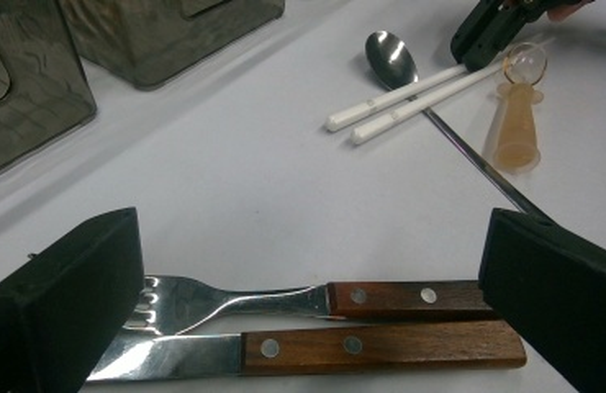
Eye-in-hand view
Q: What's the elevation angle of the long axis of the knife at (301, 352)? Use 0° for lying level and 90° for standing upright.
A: 4 deg
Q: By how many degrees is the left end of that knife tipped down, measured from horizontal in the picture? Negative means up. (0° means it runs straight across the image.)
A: 2
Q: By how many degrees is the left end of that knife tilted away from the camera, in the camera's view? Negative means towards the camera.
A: -7
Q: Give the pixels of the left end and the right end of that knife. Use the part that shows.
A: (92, 360) and (522, 343)
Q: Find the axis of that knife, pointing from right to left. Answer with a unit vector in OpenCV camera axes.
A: (-0.99, 0.02, -0.11)
